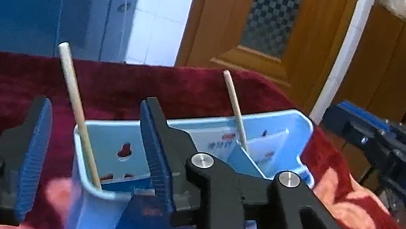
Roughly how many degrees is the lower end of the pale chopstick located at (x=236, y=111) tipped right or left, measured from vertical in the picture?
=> Right by 13 degrees
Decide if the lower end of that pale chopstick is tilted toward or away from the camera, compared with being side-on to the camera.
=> Away
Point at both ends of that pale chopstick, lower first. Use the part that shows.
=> (x=245, y=153) and (x=226, y=69)
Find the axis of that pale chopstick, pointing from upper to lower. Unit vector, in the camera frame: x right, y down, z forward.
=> (0.26, 0.84, 0.47)
